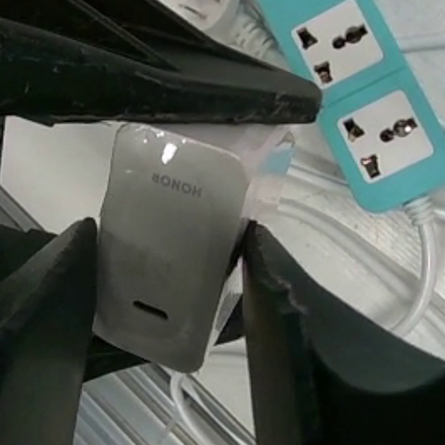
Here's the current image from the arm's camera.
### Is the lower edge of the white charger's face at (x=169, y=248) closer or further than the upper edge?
further

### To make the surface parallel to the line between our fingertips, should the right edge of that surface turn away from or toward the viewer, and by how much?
turn it 12° away from the viewer

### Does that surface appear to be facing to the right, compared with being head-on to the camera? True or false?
false

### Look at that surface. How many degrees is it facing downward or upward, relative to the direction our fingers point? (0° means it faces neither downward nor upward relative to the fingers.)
30° up

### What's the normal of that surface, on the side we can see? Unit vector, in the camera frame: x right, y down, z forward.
[-0.18, 0.42, -0.89]

